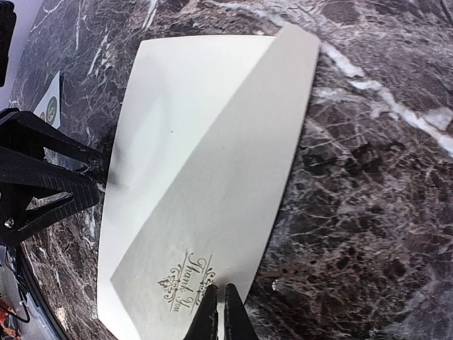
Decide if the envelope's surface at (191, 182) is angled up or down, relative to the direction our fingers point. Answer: up
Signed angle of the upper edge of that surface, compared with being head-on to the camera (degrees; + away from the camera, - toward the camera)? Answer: 0
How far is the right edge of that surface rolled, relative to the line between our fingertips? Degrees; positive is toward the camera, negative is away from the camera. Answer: 31
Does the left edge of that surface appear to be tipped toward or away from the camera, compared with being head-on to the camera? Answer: away
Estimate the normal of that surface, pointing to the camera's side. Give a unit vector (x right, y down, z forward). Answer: x=-0.50, y=-0.04, z=-0.87
